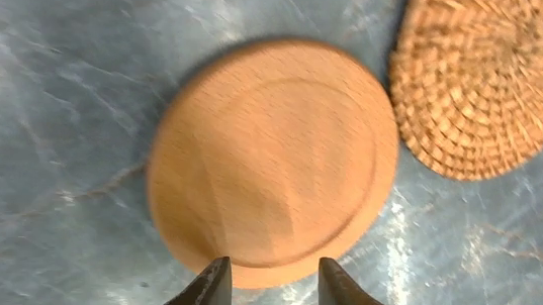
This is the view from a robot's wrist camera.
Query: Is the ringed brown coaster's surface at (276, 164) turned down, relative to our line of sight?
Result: yes
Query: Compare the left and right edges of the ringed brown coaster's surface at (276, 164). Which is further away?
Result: the right edge
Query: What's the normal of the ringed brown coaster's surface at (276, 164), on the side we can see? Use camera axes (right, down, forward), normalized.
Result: x=0.36, y=0.38, z=-0.85
